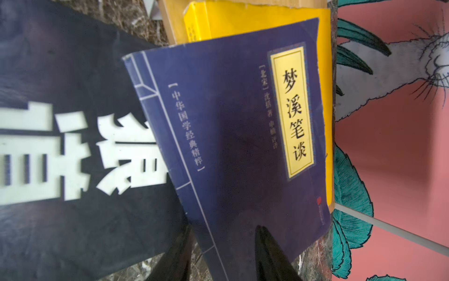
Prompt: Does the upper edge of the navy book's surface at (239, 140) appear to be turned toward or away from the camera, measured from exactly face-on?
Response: toward

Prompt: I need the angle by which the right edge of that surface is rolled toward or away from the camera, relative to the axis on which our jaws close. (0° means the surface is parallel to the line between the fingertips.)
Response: away by 27 degrees

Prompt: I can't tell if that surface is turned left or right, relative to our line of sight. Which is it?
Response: right

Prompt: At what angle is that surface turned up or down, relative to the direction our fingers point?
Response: up by 17 degrees

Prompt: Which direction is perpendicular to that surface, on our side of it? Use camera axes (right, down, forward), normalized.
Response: x=0.48, y=0.12, z=-0.87

